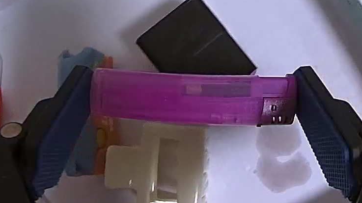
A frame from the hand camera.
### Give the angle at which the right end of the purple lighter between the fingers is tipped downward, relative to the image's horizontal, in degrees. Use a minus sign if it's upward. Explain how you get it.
Ends: right (296, 102); left (90, 89)
Result: 4

